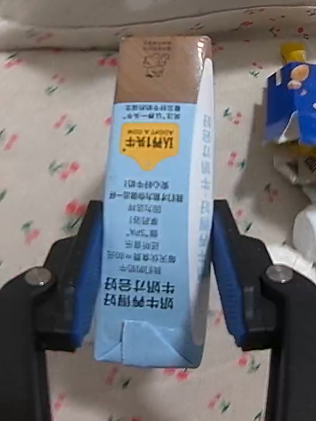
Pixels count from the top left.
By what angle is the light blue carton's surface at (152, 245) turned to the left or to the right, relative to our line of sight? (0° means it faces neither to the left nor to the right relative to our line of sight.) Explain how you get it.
Normal (right, down, forward): x=-0.08, y=-0.10, z=-0.99
Result: 5° to the left
